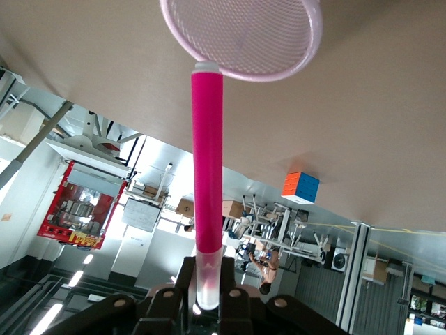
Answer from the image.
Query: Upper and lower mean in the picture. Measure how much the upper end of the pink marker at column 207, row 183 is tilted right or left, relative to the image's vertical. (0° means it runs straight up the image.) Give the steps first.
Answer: Ends: upper column 207, row 63; lower column 209, row 309
Result: 1 deg left.
